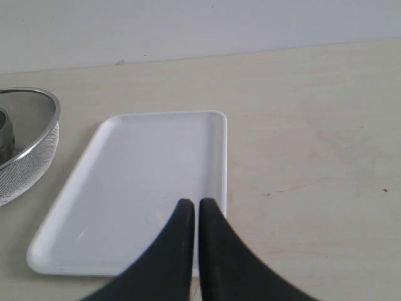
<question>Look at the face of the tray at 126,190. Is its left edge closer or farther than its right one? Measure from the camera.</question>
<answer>Farther</answer>
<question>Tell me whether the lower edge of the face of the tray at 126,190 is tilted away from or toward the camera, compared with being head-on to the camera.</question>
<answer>Toward</answer>
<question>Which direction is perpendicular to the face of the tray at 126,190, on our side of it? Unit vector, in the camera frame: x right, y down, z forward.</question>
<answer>[-0.09, -0.77, -0.64]</answer>
